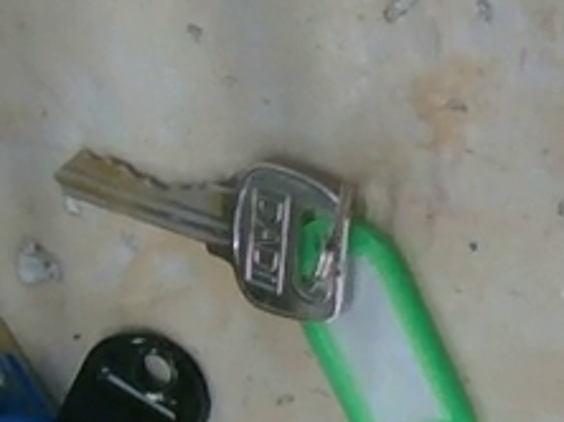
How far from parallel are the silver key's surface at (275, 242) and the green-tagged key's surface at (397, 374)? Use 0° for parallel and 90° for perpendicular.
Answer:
3°
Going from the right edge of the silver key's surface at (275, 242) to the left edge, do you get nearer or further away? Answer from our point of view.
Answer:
further away
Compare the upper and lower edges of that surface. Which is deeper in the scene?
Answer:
lower
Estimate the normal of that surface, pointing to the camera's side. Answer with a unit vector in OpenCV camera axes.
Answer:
x=-0.56, y=0.15, z=-0.82
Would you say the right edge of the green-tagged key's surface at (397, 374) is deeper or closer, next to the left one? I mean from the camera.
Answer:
closer
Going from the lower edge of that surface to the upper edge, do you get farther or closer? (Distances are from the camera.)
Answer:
closer
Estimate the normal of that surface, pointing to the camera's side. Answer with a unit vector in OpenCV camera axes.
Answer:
x=-0.56, y=0.20, z=-0.81
